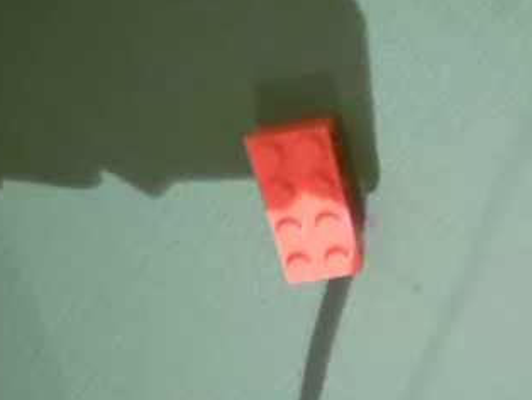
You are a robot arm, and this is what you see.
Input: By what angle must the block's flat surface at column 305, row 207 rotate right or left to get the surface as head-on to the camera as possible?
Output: turn it 8 degrees right
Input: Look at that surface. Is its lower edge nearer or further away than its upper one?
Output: further away
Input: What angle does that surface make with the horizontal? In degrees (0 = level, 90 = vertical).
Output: 2 degrees
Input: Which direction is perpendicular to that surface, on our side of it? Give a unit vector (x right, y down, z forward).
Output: (-0.19, 0.29, -0.94)
